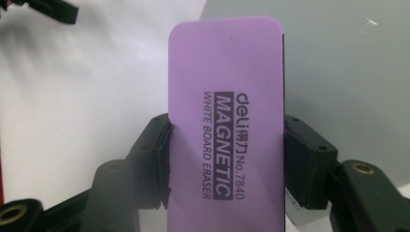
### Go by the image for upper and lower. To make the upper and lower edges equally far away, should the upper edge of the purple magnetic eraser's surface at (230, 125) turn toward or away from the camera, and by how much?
0 degrees.

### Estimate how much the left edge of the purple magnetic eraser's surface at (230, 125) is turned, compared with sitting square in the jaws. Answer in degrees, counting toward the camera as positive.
-8

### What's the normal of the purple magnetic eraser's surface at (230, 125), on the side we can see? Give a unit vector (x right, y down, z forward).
[-0.12, -0.05, -0.99]

